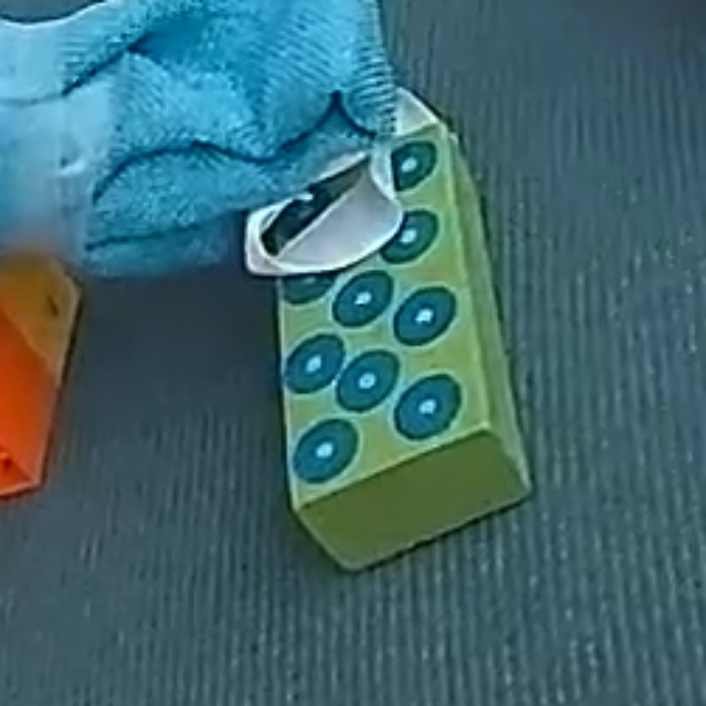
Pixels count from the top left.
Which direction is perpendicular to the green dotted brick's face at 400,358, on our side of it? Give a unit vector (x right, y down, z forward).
(-0.44, -0.62, -0.65)
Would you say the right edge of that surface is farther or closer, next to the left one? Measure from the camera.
Closer.
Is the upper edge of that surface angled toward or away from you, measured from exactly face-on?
Away from me.
